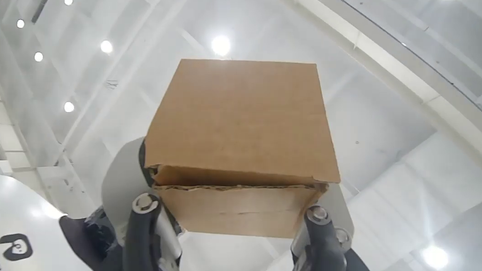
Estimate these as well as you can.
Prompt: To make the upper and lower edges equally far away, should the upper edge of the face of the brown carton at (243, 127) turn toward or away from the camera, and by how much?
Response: turn it toward the camera by 44 degrees

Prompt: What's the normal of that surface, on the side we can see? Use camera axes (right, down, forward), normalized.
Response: [0.02, -0.67, -0.74]

